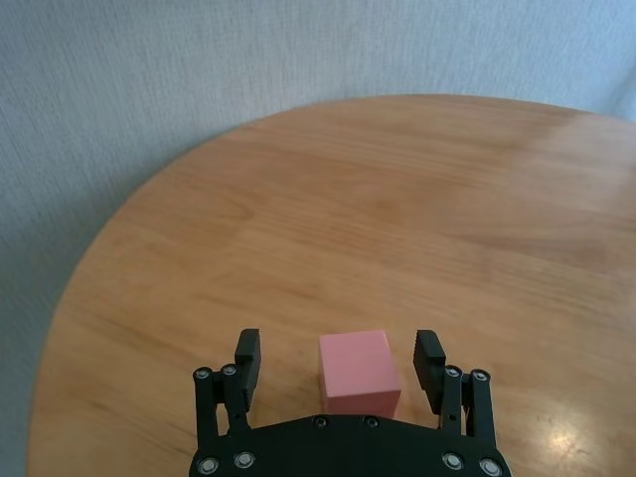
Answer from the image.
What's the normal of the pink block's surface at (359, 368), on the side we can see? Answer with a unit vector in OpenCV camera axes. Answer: (-0.02, -0.76, -0.64)
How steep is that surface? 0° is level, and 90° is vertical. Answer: 1 deg.
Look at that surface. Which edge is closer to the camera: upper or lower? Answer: The lower edge.
